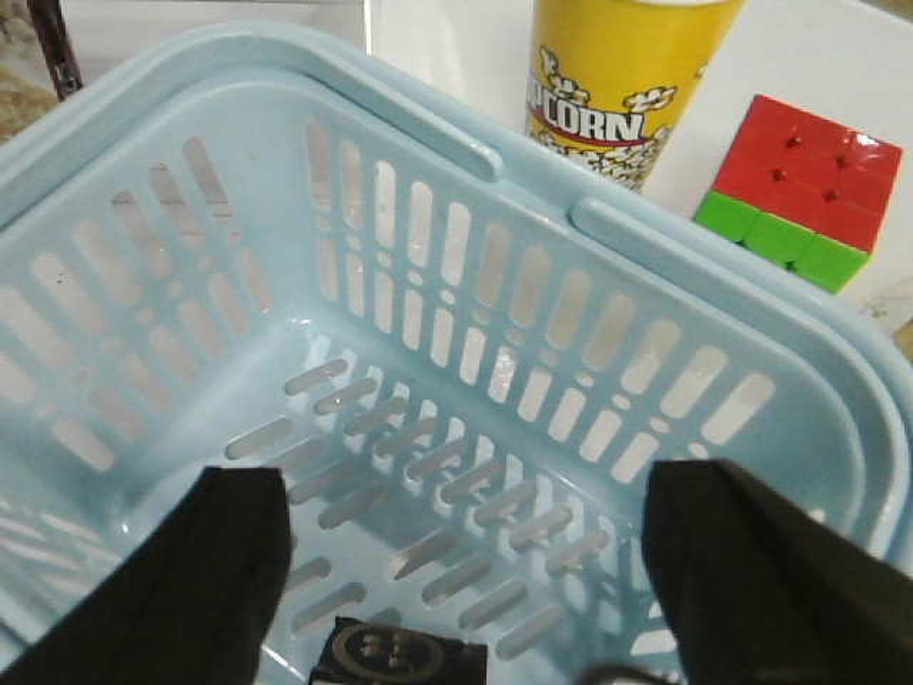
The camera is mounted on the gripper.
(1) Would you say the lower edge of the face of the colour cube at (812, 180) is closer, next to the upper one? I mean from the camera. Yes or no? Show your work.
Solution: Normal (right, down, forward): (0.05, -0.48, -0.88)
Result: yes
